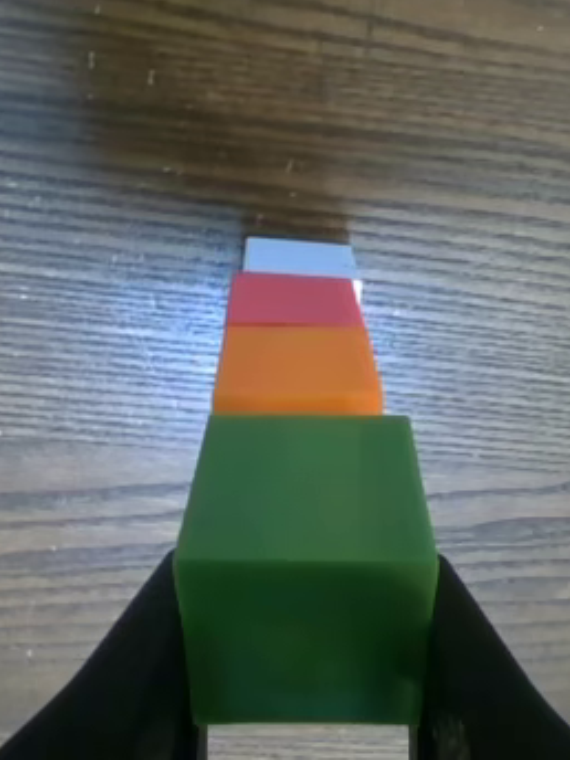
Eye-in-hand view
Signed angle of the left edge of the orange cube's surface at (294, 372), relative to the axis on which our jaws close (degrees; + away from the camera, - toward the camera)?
2
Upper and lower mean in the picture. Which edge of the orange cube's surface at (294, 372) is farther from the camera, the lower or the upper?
Upper
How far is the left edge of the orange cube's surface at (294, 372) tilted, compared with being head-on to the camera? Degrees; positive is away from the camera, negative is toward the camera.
3
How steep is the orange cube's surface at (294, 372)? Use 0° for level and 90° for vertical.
85 degrees
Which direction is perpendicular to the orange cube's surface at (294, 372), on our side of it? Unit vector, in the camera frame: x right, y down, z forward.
(-0.04, -0.85, -0.52)
